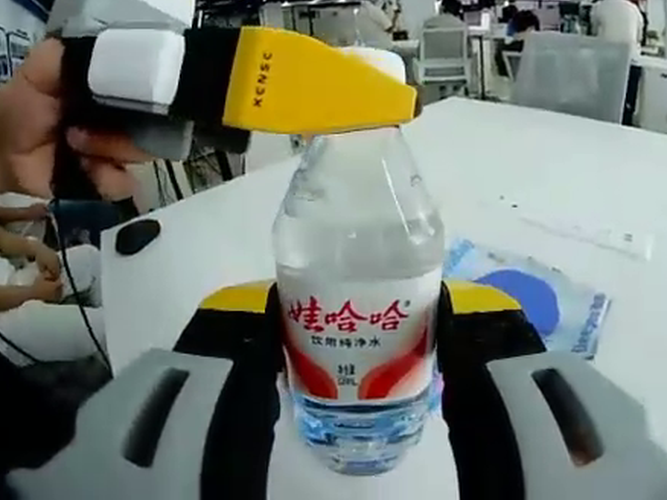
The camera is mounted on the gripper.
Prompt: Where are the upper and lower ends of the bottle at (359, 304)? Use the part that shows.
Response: (352, 128) and (365, 475)

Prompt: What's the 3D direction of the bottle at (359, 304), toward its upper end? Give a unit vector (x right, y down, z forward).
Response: (-0.04, -0.97, -0.24)

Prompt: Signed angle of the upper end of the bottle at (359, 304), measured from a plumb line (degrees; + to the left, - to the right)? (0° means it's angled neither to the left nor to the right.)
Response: -8

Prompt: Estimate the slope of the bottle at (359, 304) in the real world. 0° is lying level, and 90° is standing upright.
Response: 63 degrees

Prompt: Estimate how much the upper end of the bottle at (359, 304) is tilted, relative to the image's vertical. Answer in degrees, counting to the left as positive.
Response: 2

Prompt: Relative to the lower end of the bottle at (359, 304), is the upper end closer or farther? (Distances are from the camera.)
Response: Closer

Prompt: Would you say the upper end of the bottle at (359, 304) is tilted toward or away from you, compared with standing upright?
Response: Away

